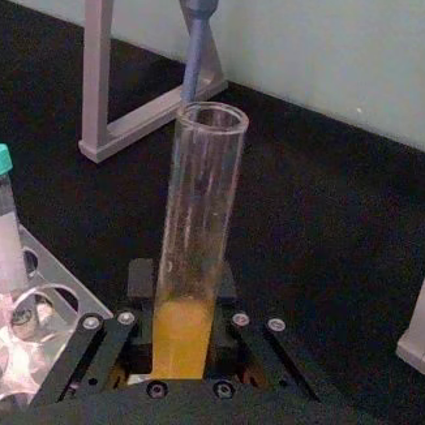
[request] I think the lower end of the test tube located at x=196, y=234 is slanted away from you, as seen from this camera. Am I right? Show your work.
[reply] Ends: lower x=178, y=381; upper x=212, y=102
Axis, upper to lower (right, down, forward): x=-0.12, y=0.84, z=0.53
Result: yes
